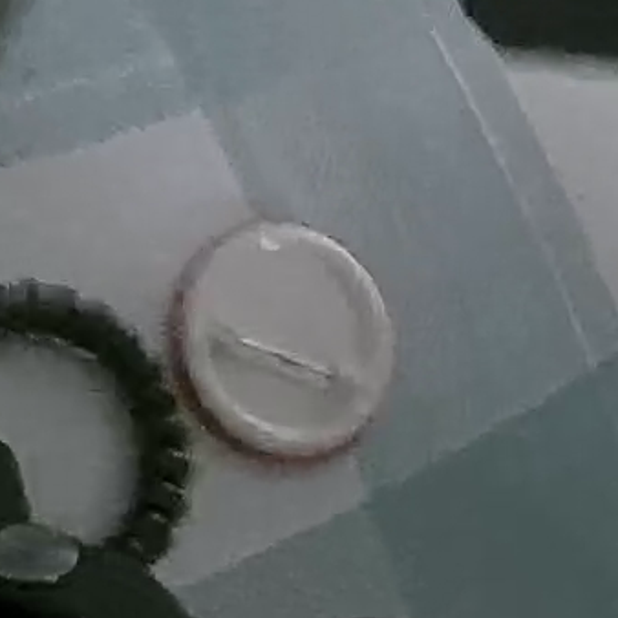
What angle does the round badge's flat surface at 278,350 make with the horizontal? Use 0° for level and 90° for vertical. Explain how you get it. Normal (right, down, forward): x=0.52, y=-0.30, z=-0.80
Up: x=0.47, y=-0.29, z=-0.83
Result: 4 deg
